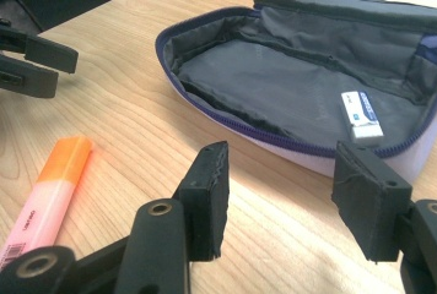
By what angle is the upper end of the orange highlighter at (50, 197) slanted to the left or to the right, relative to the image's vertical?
26 degrees to the right
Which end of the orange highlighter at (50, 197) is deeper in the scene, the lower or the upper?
the upper end
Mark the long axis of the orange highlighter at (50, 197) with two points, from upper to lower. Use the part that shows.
(79, 135) and (13, 271)
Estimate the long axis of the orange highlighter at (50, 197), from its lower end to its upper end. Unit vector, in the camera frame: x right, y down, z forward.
(0.03, -0.77, 0.63)
